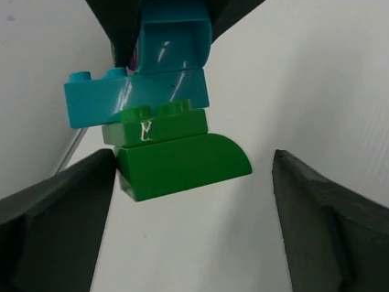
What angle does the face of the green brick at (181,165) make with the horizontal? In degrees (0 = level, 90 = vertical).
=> 50 deg
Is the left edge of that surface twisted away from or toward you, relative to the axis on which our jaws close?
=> toward me
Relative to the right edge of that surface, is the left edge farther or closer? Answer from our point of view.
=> closer
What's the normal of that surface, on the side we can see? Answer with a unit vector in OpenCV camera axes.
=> x=0.19, y=-0.13, z=-0.97
